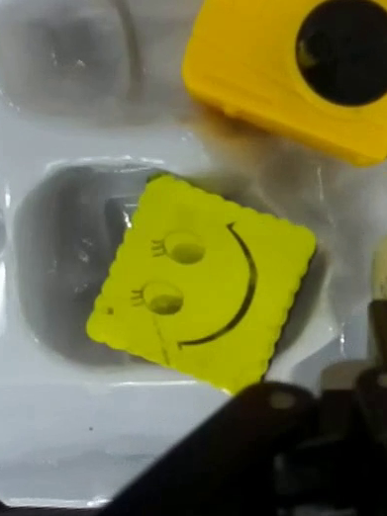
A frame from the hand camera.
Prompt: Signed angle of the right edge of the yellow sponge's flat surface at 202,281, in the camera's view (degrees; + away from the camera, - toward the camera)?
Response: -7

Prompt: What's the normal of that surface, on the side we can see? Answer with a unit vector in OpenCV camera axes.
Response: x=-0.13, y=-0.04, z=-0.99

